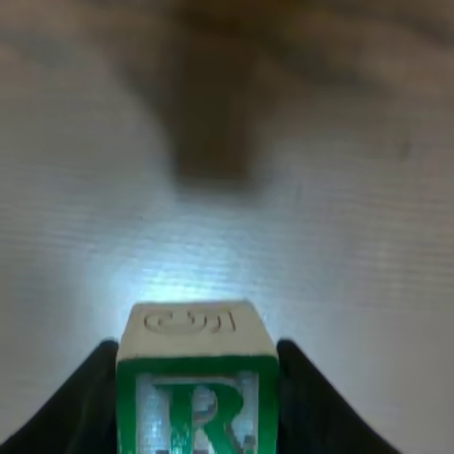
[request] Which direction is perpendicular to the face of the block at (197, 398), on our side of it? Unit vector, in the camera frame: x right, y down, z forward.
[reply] [0.09, 0.10, -0.99]
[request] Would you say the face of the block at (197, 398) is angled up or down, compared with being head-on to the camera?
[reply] down
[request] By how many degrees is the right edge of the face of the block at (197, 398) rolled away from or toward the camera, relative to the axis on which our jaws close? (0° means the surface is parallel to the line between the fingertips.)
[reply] 1° away from the camera
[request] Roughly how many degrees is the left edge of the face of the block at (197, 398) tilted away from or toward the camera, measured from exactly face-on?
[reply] 2° toward the camera
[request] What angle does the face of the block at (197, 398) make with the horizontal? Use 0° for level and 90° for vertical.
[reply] 15°
